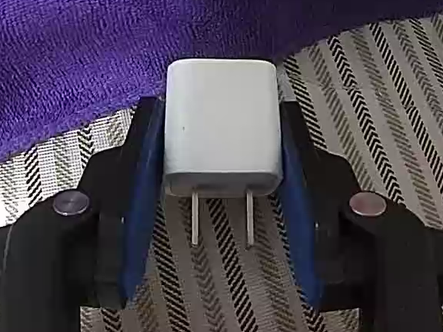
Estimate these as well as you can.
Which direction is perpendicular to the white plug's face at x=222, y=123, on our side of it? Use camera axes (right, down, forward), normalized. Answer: [0.00, -0.25, -0.97]
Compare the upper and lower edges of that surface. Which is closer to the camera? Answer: lower
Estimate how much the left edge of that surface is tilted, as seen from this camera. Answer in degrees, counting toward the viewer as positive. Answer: 0
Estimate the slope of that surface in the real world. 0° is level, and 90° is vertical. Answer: 4 degrees
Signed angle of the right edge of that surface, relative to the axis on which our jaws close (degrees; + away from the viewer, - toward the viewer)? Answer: -1
